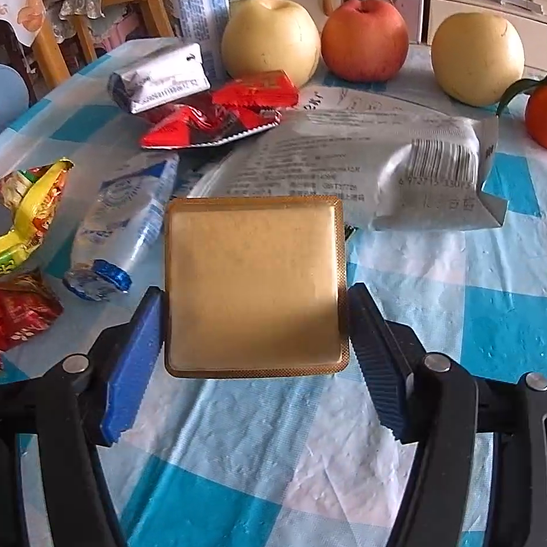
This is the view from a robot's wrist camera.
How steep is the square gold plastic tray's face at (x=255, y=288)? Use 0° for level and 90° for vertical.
27 degrees
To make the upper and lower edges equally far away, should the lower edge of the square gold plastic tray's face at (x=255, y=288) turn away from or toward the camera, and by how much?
turn it 3 degrees away from the camera
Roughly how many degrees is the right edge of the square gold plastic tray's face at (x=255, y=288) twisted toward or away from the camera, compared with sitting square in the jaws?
2 degrees toward
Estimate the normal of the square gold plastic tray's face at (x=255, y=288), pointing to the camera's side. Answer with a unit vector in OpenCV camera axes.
x=0.01, y=-0.10, z=-1.00
